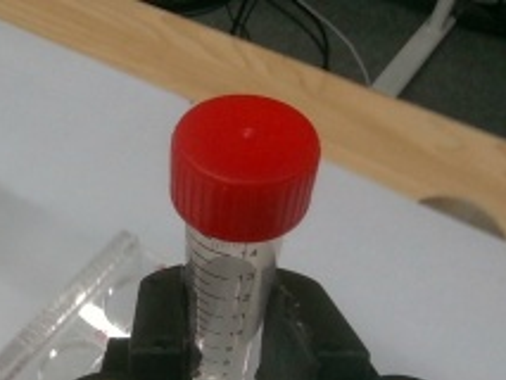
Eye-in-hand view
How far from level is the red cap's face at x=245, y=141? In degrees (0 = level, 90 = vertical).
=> 3 degrees
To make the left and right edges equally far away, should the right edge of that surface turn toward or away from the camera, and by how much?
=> Turn it 8 degrees toward the camera
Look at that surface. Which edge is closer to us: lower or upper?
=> Lower
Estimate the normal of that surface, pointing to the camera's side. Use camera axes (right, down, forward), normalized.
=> x=0.10, y=-0.71, z=-0.69
